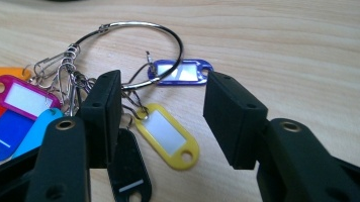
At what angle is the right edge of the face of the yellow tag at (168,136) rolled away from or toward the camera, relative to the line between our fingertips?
5° toward the camera.
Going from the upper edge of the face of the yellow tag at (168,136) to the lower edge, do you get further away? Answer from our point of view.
No.
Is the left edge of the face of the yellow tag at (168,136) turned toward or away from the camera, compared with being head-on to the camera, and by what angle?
1° toward the camera.
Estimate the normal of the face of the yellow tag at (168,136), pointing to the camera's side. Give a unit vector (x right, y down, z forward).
(0.06, -0.46, -0.89)
